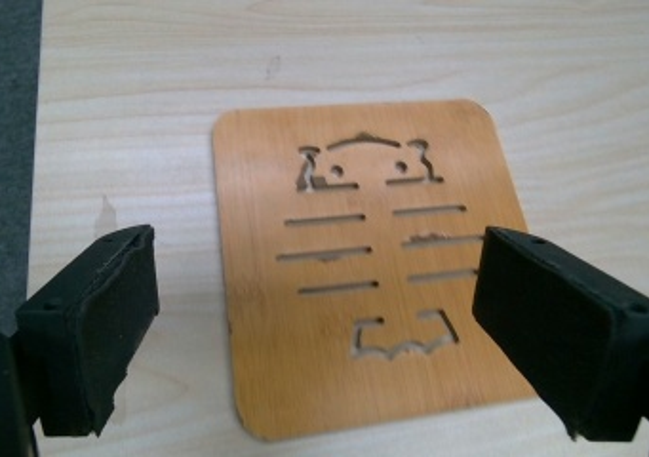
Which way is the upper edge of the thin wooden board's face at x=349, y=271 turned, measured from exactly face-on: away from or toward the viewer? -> away from the viewer
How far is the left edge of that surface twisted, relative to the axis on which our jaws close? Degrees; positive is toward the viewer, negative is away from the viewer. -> 6
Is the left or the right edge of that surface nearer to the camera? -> the left edge
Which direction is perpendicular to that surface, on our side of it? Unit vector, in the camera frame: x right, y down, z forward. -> (0.21, -0.31, -0.93)
